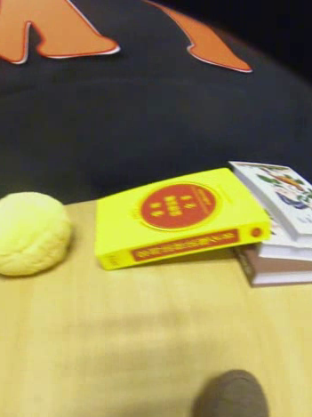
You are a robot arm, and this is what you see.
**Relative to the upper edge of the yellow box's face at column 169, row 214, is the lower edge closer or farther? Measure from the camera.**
Closer

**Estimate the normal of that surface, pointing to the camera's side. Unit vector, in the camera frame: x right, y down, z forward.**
(-0.31, -0.78, -0.55)

